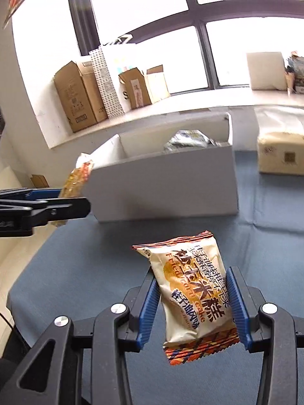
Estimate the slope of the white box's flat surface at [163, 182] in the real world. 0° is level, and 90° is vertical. 90°
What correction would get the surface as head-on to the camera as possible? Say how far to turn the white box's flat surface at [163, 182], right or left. turn it right by 17°
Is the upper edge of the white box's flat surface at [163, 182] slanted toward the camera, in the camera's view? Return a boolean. true
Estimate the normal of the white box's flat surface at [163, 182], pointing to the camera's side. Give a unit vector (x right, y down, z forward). x=-0.29, y=0.61, z=-0.74
